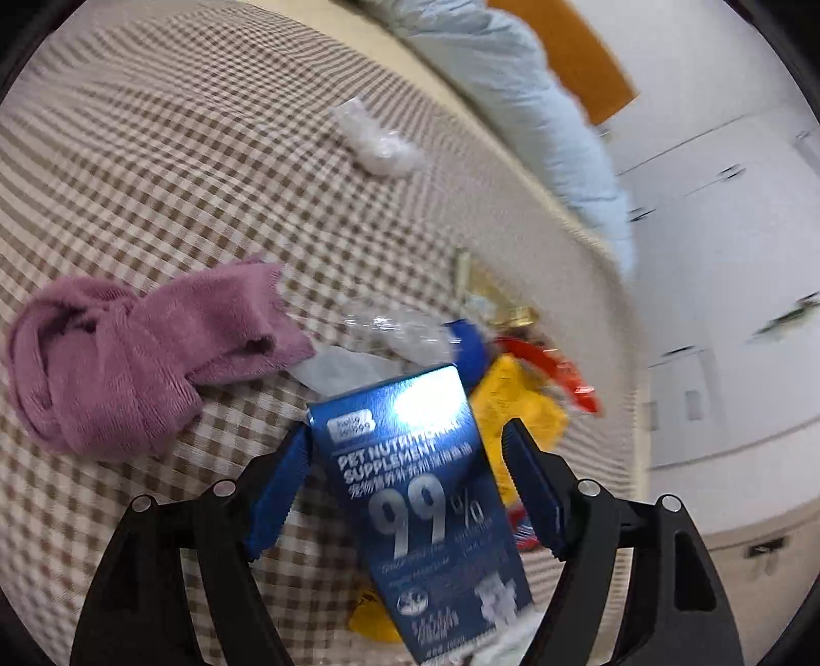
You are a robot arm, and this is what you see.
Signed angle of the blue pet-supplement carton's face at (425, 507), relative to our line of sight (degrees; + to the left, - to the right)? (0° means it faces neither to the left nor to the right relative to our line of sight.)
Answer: -20
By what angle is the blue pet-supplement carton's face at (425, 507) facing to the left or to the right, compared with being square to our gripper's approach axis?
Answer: 18° right
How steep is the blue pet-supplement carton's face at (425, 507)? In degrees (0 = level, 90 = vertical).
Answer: 22°
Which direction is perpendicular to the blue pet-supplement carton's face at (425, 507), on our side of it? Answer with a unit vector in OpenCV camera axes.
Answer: [0.29, -0.31, -0.91]
